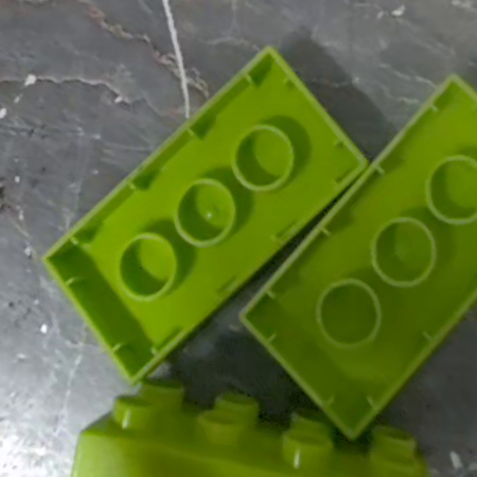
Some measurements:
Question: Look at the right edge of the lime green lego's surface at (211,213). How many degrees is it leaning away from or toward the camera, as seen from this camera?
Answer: toward by 15 deg

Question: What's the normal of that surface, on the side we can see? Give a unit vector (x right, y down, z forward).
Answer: (-0.22, 0.01, -0.97)

